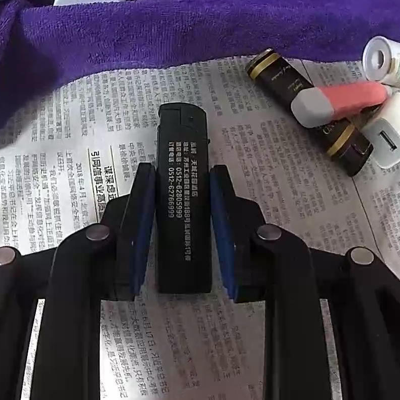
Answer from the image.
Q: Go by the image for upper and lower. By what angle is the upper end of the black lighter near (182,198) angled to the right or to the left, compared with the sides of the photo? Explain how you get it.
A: Ends: upper (181,102); lower (184,294)
Result: left by 1 deg
